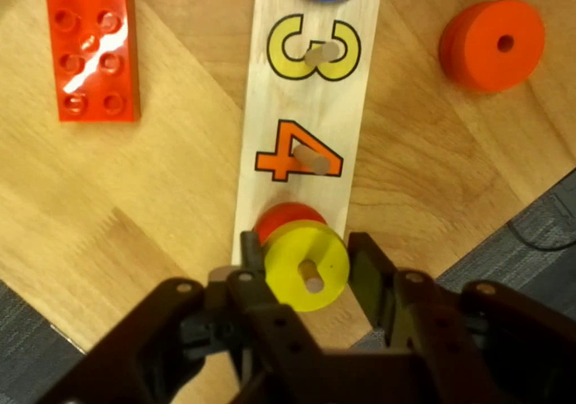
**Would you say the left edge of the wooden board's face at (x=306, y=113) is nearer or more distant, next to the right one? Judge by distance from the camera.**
nearer

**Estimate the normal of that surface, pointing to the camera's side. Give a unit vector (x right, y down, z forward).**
[0.21, 0.24, -0.95]

